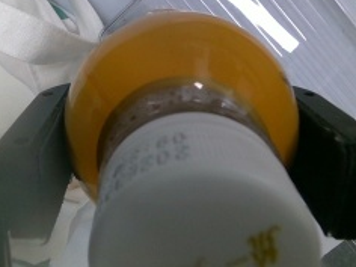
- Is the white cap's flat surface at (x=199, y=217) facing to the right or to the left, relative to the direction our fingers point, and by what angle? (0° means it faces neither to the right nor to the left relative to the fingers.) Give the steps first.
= Normal (right, down, forward): (0.05, 0.27, -0.96)
Fingers: (-0.10, -0.44, 0.89)
Result: left by 3°
